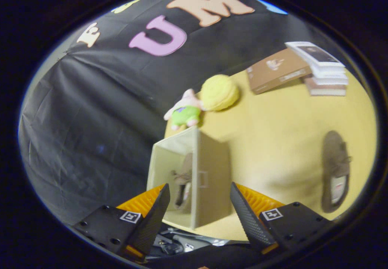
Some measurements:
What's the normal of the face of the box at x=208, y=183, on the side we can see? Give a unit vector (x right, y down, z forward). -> [0.76, -0.29, -0.58]
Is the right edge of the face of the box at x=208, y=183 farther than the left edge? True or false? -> True
